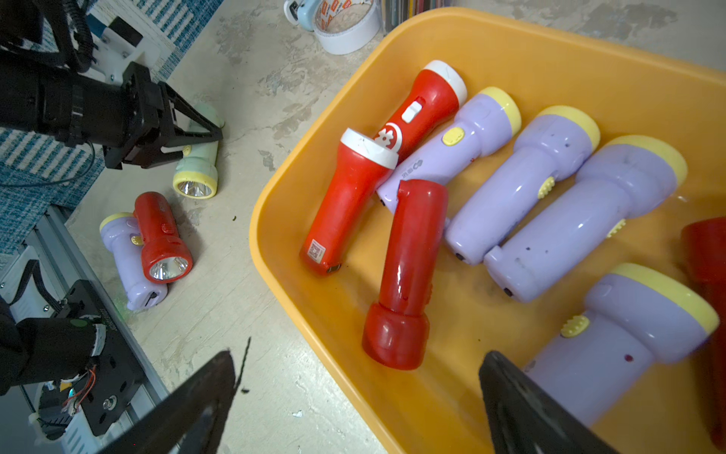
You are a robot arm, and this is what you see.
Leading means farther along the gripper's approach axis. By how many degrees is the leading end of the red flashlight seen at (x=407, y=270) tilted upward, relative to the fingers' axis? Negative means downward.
61
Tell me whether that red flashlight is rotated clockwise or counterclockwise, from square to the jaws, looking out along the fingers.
Clockwise
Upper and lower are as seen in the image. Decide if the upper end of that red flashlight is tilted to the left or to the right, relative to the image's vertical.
To the right
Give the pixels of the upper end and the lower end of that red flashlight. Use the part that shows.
(x=425, y=180) and (x=388, y=366)
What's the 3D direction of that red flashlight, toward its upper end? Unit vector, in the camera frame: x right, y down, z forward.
(0.22, -0.98, 0.04)
